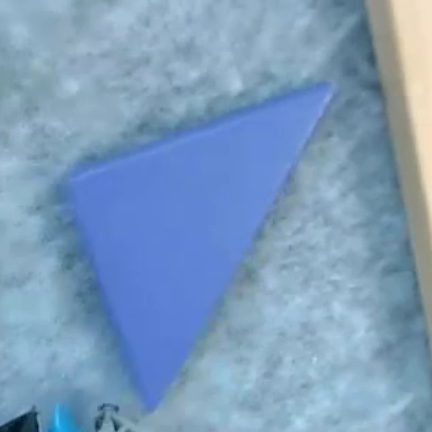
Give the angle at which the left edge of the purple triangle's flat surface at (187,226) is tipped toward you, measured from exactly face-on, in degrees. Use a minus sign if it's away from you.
7

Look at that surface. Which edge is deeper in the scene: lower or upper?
Lower

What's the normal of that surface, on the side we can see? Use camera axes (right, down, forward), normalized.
[0.15, 0.25, -0.96]

